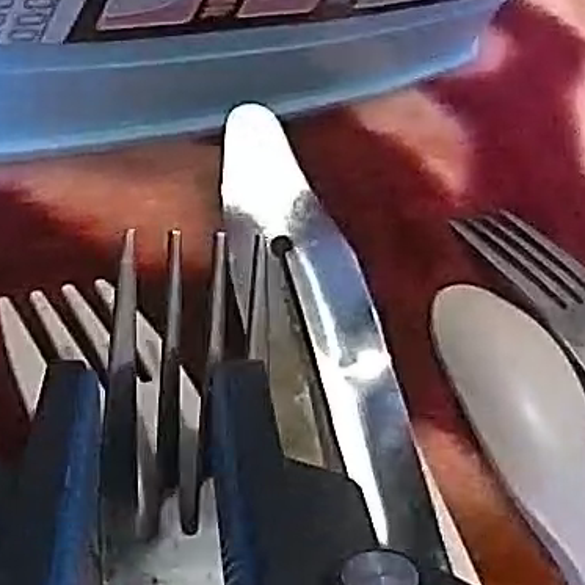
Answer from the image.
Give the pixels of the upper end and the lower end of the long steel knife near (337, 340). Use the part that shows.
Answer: (232, 110) and (438, 569)
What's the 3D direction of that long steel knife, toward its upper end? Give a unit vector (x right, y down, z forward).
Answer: [-0.38, -0.86, 0.34]
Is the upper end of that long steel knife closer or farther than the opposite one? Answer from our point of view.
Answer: farther
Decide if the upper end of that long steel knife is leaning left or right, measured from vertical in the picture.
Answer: left
